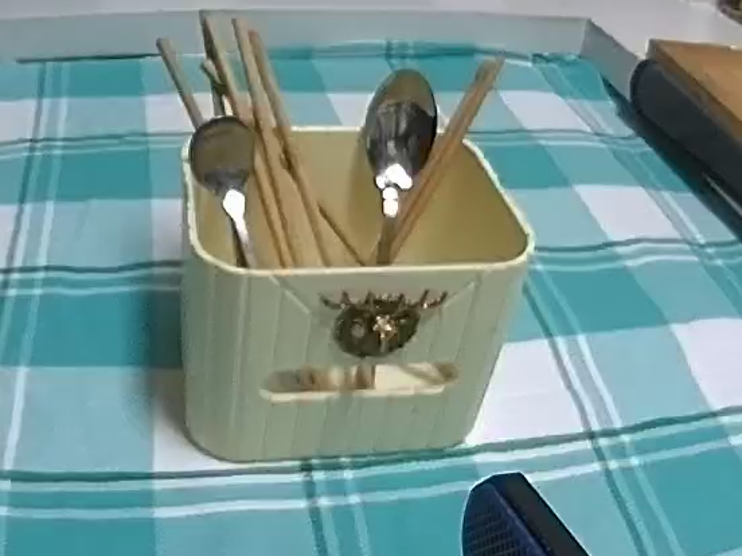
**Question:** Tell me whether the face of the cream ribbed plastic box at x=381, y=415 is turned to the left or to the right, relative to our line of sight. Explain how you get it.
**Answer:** Normal (right, down, forward): x=0.23, y=0.63, z=-0.75
Result: Right.

